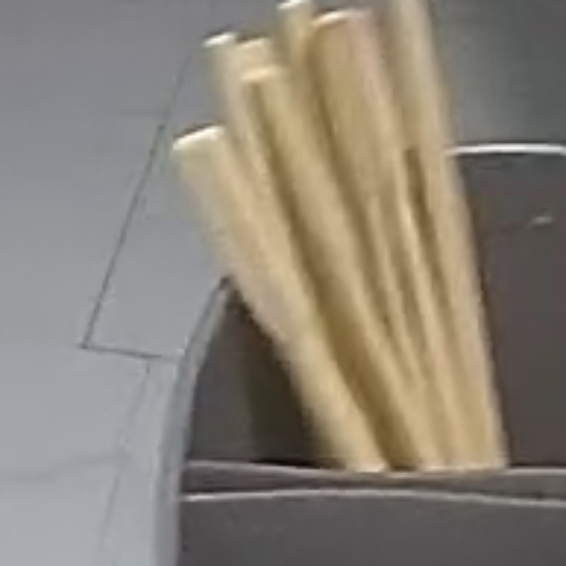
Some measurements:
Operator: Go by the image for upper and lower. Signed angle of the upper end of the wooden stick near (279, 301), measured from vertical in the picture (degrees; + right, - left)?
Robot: -27
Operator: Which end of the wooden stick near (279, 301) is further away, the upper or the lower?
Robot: lower
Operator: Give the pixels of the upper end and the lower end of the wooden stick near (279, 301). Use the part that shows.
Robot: (193, 129) and (366, 473)
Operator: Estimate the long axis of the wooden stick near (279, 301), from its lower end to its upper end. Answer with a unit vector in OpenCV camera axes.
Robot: [-0.42, -0.84, -0.34]
